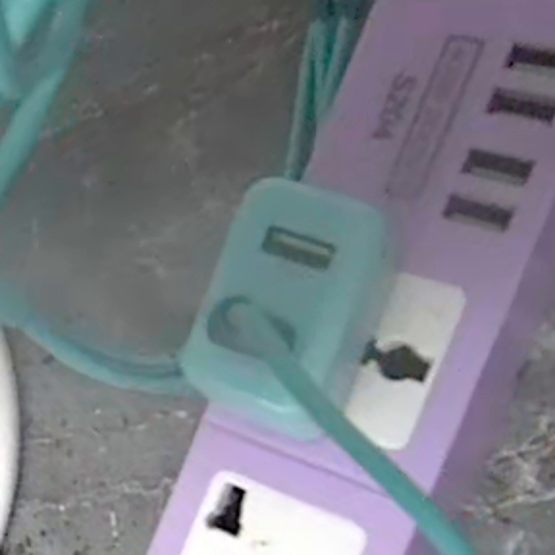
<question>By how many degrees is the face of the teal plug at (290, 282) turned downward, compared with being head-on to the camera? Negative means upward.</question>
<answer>-13</answer>
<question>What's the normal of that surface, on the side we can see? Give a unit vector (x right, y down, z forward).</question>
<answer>(-0.11, -0.24, -0.97)</answer>
